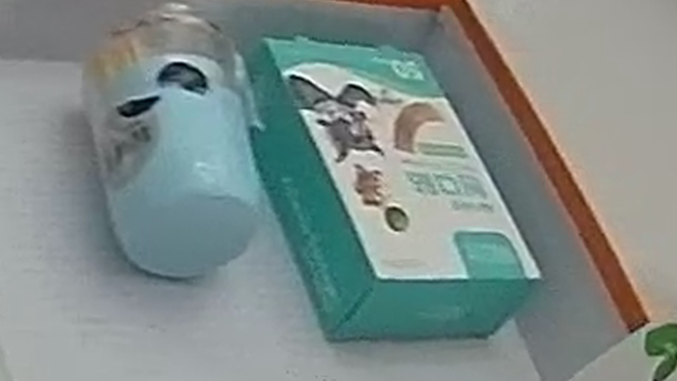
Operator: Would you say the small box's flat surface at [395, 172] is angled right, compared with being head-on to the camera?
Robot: yes
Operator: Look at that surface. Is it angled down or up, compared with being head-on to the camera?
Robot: up
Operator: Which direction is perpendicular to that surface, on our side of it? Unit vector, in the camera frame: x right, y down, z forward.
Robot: x=0.45, y=-0.66, z=-0.60
